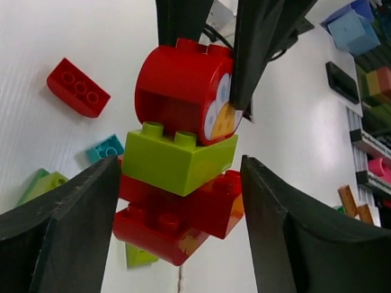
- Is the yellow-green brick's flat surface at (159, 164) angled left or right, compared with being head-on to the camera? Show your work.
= Normal (right, down, forward): [-0.38, 0.16, -0.91]
Result: left
